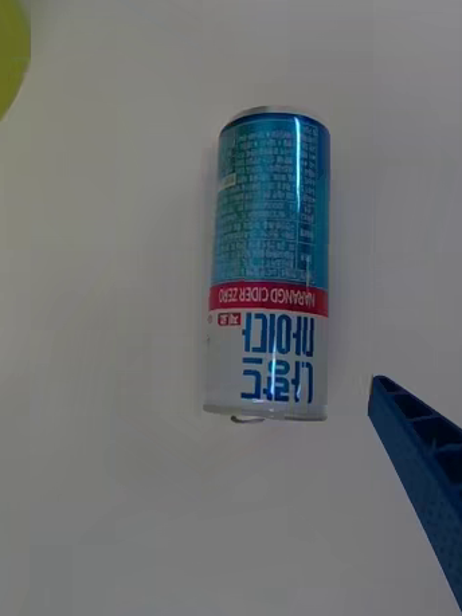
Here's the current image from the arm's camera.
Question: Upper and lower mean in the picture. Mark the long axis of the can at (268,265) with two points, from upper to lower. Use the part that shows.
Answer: (273,109) and (262,424)

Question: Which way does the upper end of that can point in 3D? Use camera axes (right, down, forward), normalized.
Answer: (0.06, -0.99, 0.13)

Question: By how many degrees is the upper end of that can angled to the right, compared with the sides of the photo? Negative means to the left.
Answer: 2

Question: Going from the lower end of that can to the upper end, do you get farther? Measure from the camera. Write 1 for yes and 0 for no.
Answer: 1

